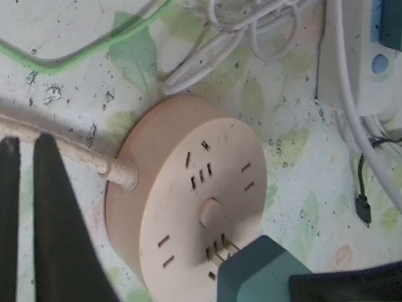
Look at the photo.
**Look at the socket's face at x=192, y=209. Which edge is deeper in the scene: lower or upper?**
Lower.

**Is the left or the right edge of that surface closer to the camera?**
Left.

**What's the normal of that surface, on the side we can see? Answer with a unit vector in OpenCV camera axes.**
(0.71, 0.39, -0.58)

